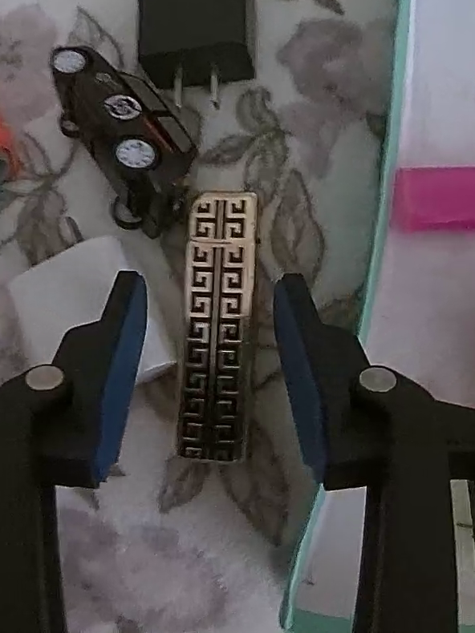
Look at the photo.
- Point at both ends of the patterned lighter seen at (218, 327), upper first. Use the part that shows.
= (222, 191) and (213, 461)
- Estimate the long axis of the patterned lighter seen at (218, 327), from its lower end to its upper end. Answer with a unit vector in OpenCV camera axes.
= [0.02, -1.00, 0.06]
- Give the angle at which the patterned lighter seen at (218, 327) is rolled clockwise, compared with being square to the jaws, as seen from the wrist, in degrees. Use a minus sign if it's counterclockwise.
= 2
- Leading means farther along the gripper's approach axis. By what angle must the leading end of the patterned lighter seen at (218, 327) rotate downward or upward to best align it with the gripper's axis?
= Turn it 54 degrees down
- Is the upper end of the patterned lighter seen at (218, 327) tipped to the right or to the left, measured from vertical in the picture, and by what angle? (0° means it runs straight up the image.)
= 2 degrees right
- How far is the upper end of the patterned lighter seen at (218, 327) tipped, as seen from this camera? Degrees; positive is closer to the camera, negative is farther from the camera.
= -2
